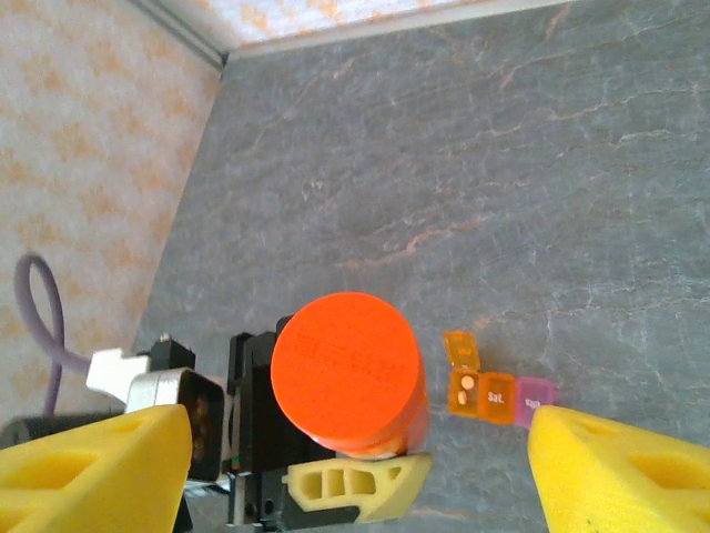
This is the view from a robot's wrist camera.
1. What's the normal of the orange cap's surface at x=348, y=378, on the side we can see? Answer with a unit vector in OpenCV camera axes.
x=-0.16, y=-0.44, z=-0.88
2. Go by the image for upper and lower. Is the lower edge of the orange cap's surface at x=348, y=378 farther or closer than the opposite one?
Closer.
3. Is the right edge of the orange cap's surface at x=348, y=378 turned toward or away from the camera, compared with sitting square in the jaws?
Toward the camera.
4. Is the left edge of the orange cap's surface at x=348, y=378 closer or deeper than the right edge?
Deeper.
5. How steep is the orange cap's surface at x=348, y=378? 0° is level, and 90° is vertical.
25°.
